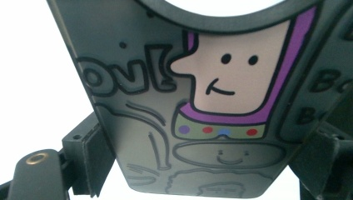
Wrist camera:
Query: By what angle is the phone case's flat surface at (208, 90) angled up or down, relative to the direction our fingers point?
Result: 24 deg down
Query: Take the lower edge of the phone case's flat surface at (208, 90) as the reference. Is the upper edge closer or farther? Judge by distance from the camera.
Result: Closer
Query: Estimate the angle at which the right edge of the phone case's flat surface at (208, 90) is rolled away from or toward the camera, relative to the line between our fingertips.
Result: 4 deg toward the camera
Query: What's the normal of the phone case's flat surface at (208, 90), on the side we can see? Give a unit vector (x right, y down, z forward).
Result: [-0.07, 0.68, -0.73]
